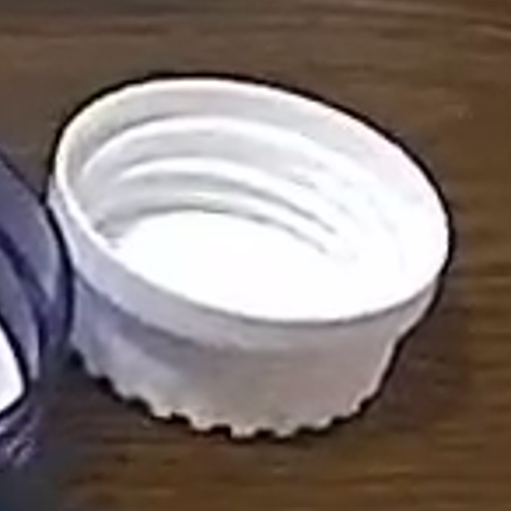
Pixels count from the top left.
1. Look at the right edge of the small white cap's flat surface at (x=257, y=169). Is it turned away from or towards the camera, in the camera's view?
away
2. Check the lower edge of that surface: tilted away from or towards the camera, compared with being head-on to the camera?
towards
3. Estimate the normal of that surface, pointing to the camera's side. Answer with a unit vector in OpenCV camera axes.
x=0.15, y=-0.75, z=-0.64
